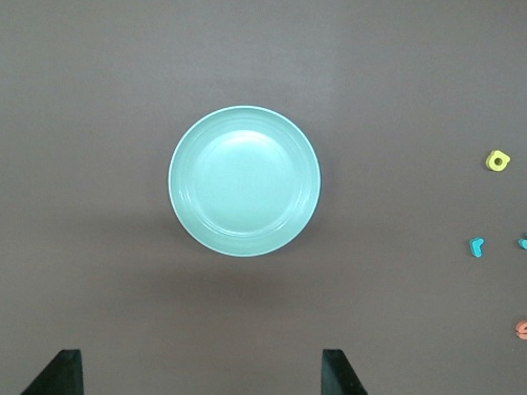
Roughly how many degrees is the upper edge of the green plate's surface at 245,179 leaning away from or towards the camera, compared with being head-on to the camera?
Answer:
6 degrees towards
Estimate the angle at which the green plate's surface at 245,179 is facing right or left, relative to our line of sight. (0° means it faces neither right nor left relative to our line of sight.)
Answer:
3 degrees right
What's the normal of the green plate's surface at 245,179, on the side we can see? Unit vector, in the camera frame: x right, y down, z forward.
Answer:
(0.09, 0.14, -0.99)
